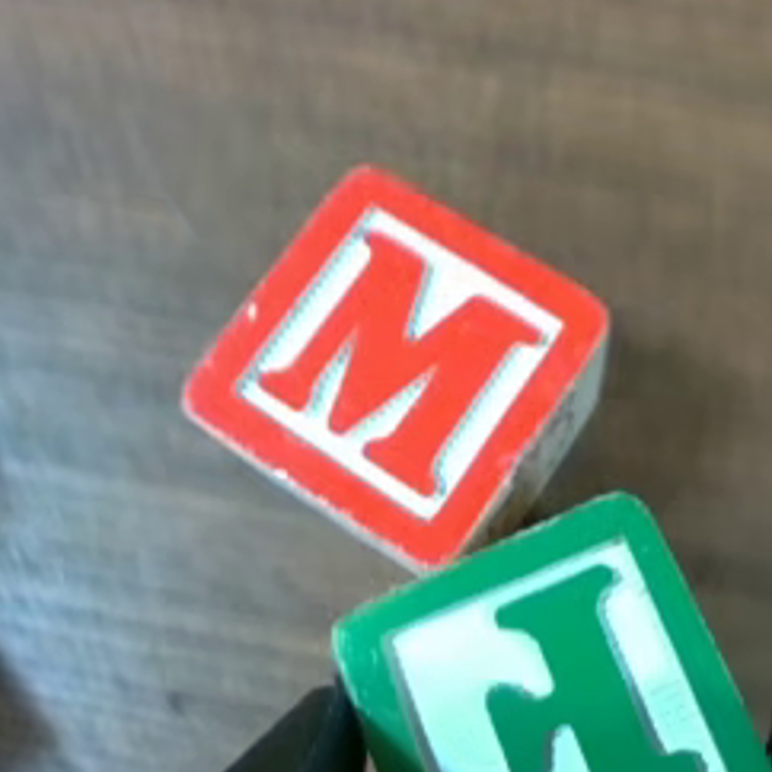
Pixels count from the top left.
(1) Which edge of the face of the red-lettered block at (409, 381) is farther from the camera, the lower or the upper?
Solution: the upper edge
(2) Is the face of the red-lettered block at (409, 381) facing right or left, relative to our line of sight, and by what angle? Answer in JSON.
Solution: {"direction": "left", "degrees": 6}
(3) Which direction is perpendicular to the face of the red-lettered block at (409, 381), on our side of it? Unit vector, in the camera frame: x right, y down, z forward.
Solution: [-0.12, -0.27, -0.96]
